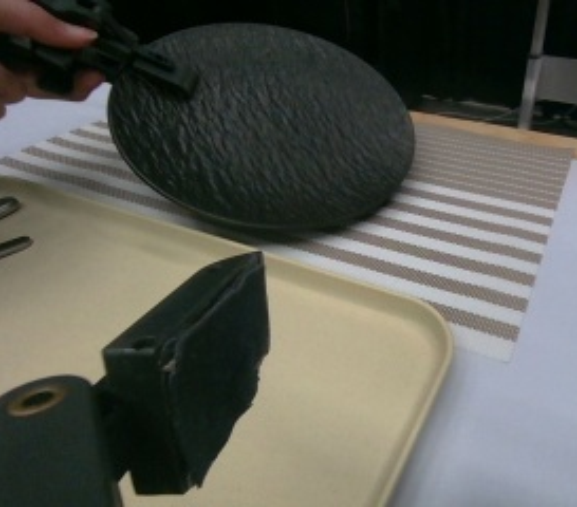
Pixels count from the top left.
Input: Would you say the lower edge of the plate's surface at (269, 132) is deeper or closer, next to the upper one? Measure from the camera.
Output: closer
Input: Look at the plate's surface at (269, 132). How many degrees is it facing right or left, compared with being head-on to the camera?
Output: 0 degrees
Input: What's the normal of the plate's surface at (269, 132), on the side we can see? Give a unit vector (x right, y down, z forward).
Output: (0.01, -0.50, -0.86)
